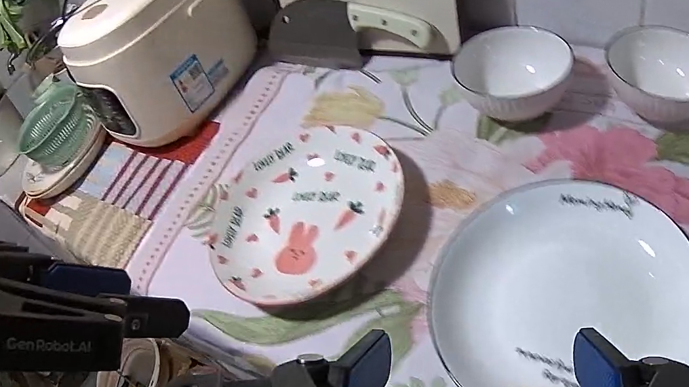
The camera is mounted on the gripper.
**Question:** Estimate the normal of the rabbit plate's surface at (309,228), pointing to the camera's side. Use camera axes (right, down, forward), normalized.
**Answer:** x=-0.36, y=-0.62, z=-0.70

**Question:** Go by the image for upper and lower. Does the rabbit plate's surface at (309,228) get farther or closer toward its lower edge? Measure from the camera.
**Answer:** Closer

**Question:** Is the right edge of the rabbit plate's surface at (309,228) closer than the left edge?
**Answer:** Yes

